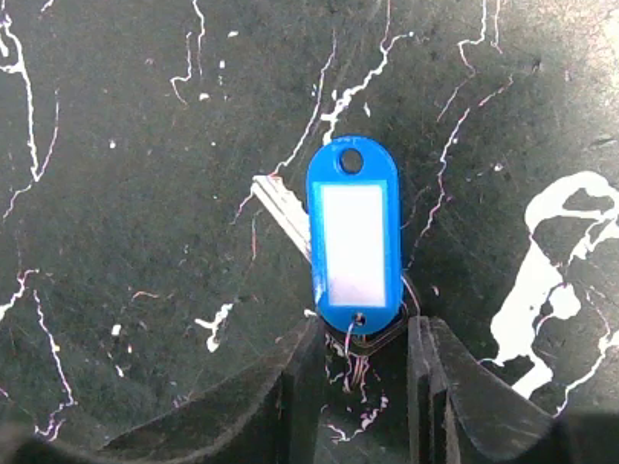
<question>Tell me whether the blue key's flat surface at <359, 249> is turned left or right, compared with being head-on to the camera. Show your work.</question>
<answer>Normal (right, down, forward): [-0.21, 0.30, -0.93]
Result: left</answer>
